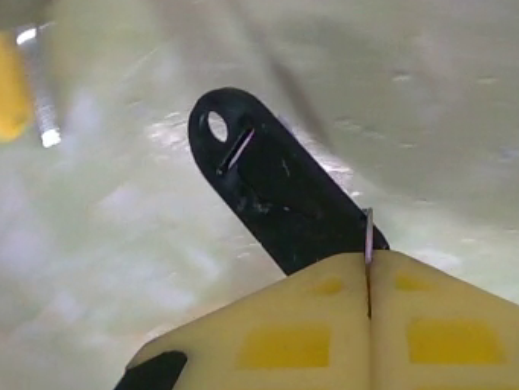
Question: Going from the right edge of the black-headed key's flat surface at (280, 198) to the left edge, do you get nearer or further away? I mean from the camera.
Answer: Further away

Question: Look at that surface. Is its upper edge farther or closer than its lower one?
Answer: Closer

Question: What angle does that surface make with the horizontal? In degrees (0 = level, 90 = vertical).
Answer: 13 degrees

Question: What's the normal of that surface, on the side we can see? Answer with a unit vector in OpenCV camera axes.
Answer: x=-0.37, y=0.19, z=-0.91

